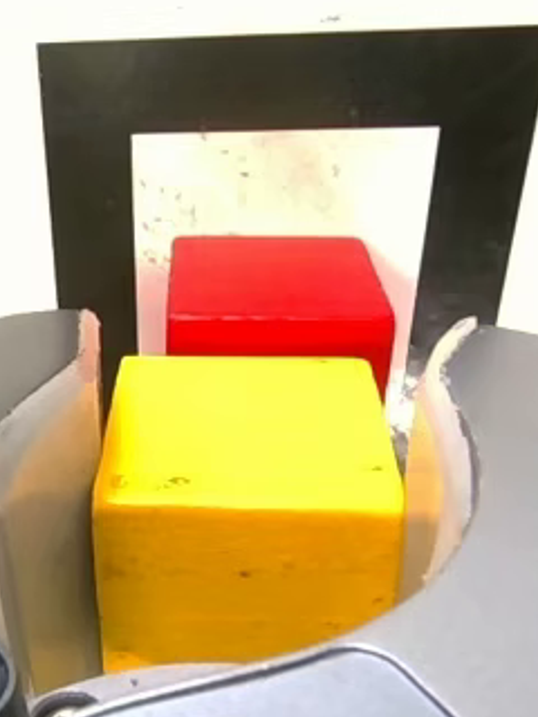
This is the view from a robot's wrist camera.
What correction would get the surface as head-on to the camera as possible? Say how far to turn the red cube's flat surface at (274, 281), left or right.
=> Turn it 6 deg left.
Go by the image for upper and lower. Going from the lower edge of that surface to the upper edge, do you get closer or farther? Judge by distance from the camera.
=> Farther.
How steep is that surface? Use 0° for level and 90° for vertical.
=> 89 deg.
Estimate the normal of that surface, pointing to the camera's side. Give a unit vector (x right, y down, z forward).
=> (0.05, -0.89, -0.45)
